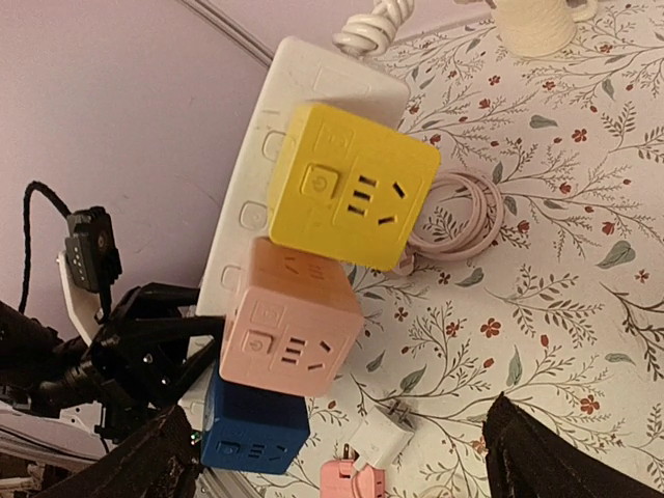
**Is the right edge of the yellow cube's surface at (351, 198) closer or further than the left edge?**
Further.

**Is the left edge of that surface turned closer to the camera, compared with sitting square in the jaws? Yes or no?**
Yes.

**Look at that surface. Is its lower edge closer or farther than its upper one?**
Farther.

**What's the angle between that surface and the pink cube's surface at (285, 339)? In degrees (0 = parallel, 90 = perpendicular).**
1 degree.

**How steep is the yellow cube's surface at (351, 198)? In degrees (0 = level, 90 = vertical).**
71 degrees.

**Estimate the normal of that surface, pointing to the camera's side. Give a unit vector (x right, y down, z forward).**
[0.16, 0.39, -0.91]

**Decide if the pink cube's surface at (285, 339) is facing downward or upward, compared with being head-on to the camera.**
Down.

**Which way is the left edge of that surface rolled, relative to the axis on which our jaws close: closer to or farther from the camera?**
Closer.

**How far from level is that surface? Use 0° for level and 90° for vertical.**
70 degrees.

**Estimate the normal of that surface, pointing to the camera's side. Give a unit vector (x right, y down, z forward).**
[0.16, 0.37, -0.92]

